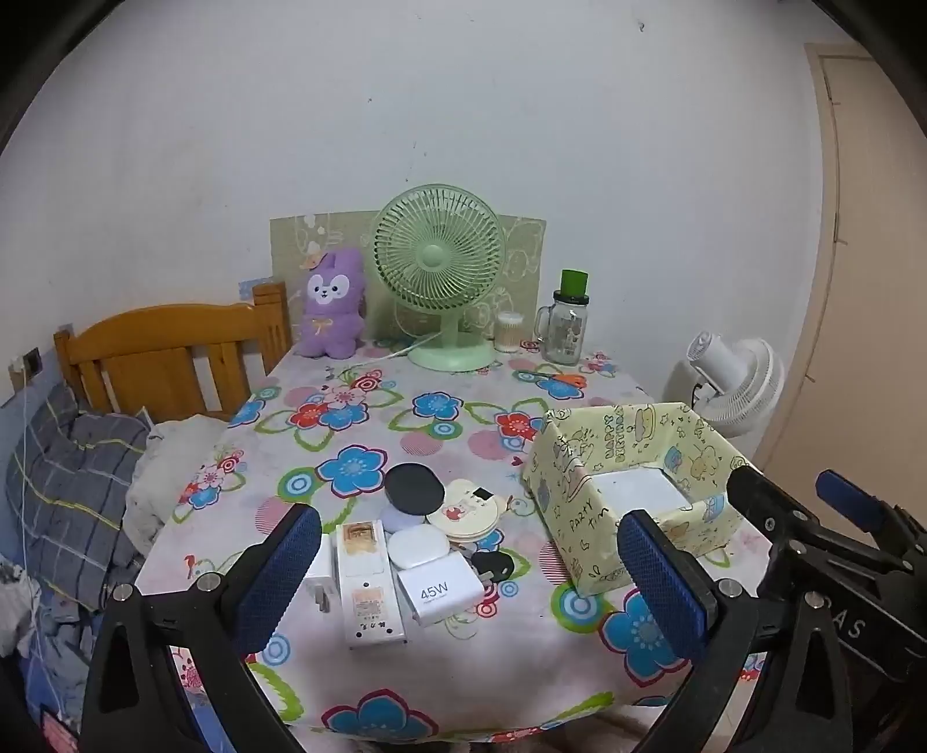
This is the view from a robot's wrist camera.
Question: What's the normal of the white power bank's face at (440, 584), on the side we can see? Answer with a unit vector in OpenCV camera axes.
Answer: [0.05, -0.90, -0.44]

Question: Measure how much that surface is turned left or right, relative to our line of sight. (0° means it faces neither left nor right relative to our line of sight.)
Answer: 0°

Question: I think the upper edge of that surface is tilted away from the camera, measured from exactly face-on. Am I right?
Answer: yes

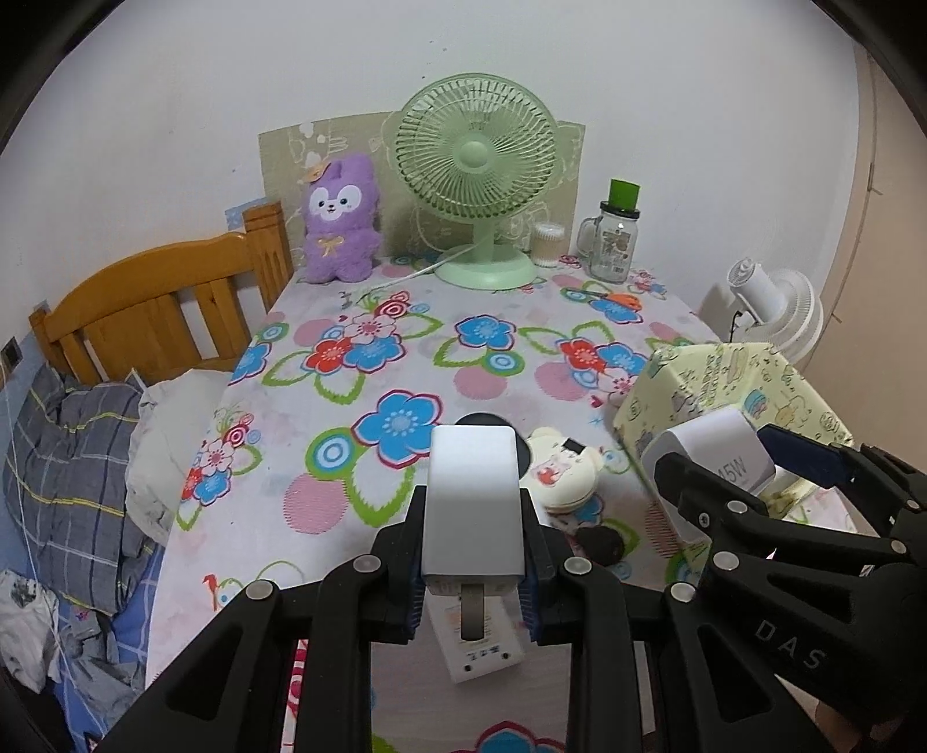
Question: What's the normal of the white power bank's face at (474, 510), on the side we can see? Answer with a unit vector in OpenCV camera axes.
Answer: [0.00, -0.72, -0.70]

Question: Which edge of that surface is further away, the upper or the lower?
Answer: the upper edge

